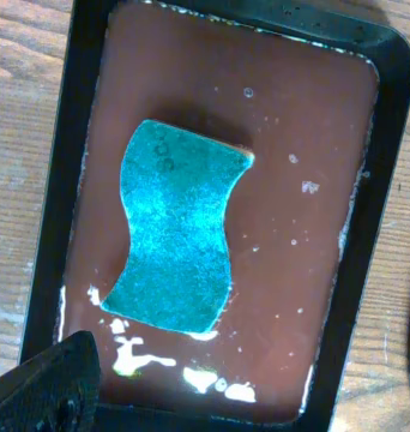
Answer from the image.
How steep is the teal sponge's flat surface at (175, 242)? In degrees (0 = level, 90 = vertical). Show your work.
Normal (right, down, forward): [0.04, 0.16, -0.99]
Up: [-0.03, 0.13, -0.99]
Result: 5 degrees
